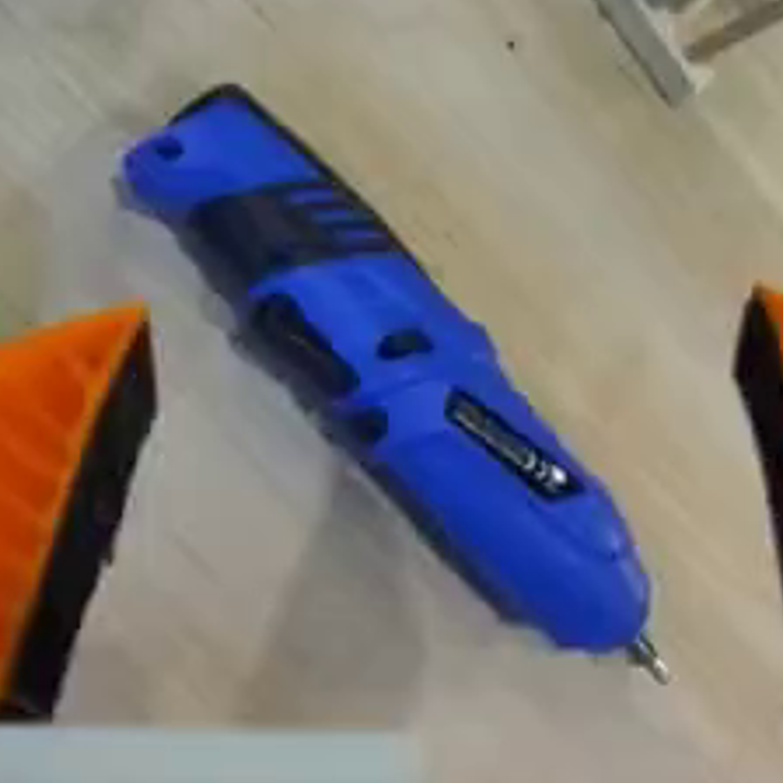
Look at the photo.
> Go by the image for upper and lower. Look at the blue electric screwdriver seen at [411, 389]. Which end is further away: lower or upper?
the lower end
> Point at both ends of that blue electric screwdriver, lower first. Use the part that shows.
[660, 681] and [173, 111]
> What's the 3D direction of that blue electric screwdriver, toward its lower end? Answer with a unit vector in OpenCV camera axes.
(0.64, 0.74, 0.20)
